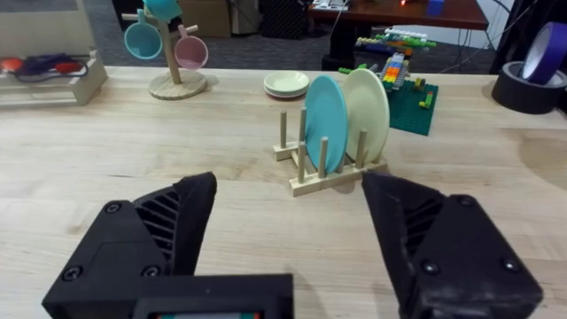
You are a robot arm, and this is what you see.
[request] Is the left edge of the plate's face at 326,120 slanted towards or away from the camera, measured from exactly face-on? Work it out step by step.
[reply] Normal (right, down, forward): [-0.95, 0.08, -0.30]
Result: Away.
